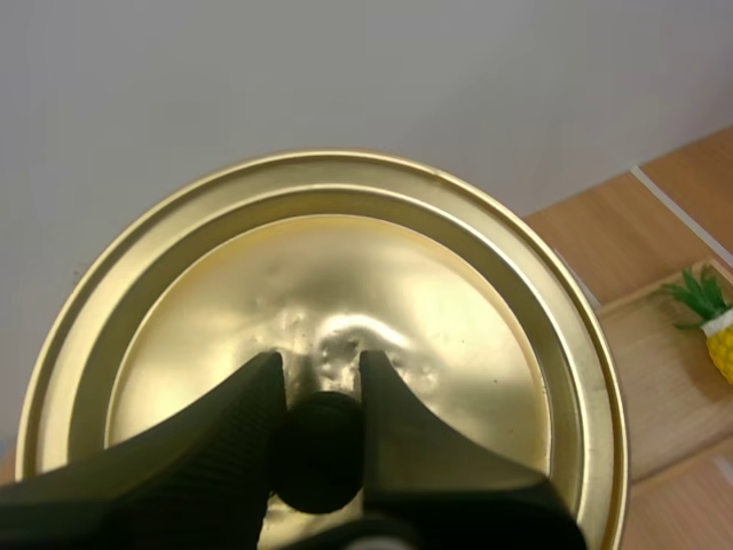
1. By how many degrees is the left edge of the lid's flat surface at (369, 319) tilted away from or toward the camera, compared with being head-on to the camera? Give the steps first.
Normal (right, down, forward): (0.00, -0.19, -0.98)
Result: 0 deg
